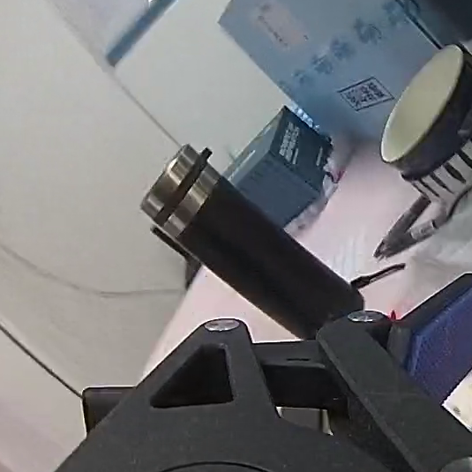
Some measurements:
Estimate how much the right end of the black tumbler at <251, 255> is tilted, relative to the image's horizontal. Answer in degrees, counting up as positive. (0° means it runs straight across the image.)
-38
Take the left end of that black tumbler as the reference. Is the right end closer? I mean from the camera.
Nope.
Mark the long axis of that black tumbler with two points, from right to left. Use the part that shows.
<349, 328> and <159, 177>
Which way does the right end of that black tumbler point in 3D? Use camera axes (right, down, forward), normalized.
(0.79, 0.59, 0.14)
